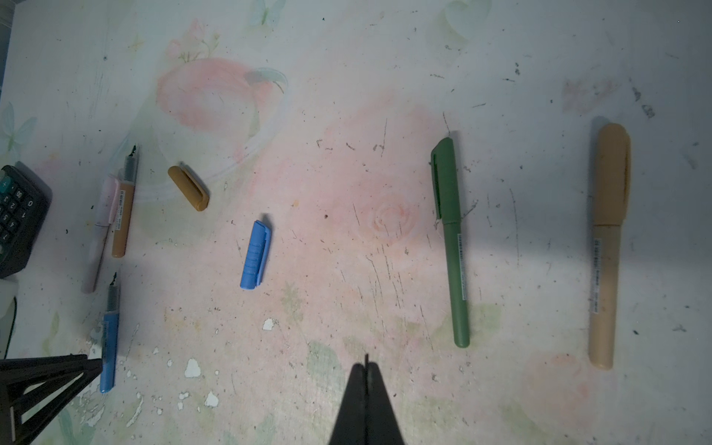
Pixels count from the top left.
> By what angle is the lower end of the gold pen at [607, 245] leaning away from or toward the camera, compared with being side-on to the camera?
4° toward.
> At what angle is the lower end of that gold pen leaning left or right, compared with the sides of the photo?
4° left.
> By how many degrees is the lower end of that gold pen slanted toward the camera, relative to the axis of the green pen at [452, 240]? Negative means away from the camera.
4
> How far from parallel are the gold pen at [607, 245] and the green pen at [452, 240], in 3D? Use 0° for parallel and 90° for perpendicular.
11°.
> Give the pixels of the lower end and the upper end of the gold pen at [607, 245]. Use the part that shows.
[598, 367] and [615, 122]
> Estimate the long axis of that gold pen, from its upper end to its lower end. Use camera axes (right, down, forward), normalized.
[-0.10, 0.99, -0.07]
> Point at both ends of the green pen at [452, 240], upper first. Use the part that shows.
[440, 139] and [463, 347]
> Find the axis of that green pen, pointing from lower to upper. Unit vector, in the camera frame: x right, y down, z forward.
[-0.08, -0.99, 0.14]
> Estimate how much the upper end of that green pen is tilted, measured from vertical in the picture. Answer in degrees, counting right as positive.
-6
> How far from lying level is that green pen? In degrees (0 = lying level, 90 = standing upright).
0°.
